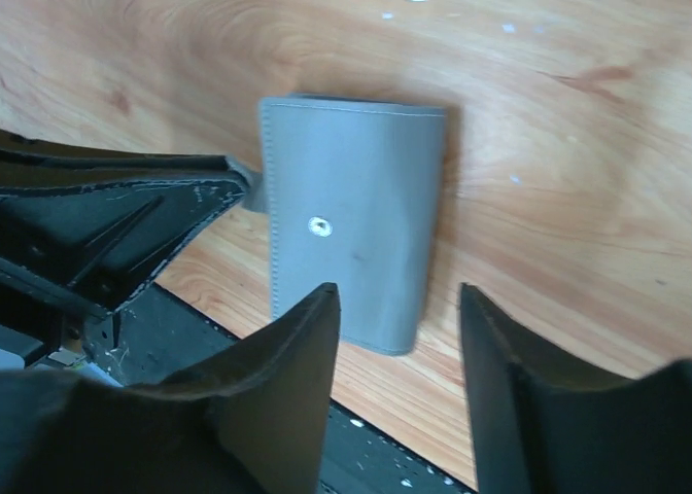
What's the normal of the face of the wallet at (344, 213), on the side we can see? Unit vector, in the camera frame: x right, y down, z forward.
(-0.40, 0.33, -0.85)

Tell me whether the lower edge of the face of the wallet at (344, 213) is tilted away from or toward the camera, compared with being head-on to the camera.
Away from the camera

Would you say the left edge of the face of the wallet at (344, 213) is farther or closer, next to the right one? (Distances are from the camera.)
Farther

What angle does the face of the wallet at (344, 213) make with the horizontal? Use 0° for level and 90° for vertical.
9 degrees

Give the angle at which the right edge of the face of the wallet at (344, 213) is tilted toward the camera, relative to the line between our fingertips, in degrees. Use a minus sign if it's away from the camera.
17

